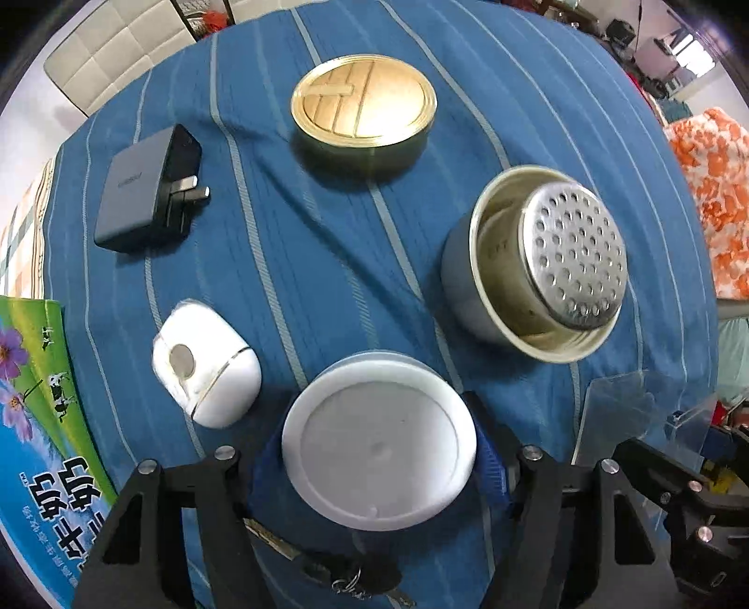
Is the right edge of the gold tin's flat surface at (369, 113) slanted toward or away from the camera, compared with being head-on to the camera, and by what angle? 1° toward the camera.
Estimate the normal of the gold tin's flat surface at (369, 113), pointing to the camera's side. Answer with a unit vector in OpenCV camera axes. x=0.00, y=-0.05, z=-1.00
